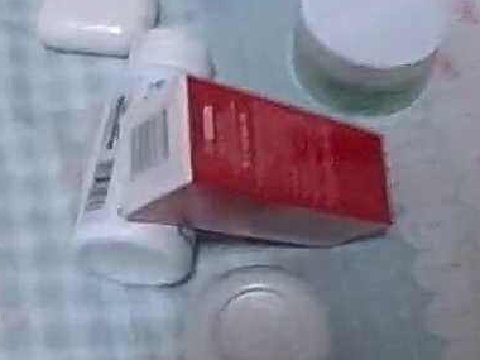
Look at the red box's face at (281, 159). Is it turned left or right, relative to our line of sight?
right
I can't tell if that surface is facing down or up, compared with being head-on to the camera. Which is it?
up
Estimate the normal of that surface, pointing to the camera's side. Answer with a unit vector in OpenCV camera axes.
(0.57, -0.28, -0.77)
